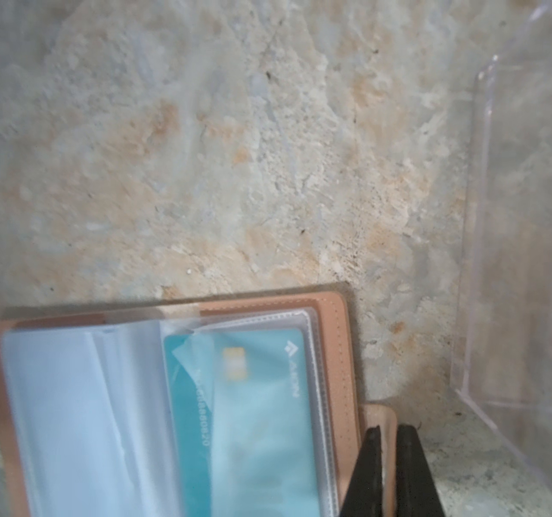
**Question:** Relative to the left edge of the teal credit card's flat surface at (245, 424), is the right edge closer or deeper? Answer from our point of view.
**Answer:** Closer

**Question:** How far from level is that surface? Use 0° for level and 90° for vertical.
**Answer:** 4 deg

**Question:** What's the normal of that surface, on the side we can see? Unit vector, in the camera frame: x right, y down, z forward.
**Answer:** [-0.43, 0.01, -0.90]

